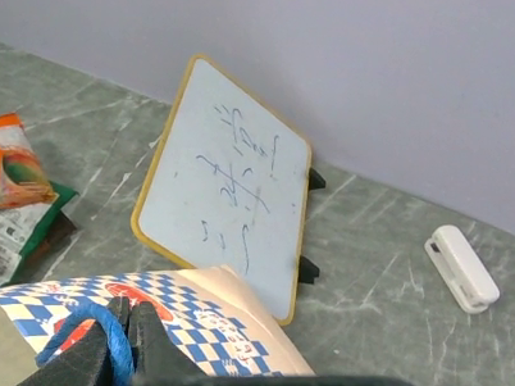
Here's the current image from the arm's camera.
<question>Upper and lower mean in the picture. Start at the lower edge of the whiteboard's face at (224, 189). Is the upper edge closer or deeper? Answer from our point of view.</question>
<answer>Deeper.</answer>
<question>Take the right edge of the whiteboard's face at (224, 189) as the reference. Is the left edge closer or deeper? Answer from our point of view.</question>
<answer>Closer.</answer>
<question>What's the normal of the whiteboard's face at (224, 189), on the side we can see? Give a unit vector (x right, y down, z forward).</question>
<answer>(0.68, -0.44, -0.59)</answer>
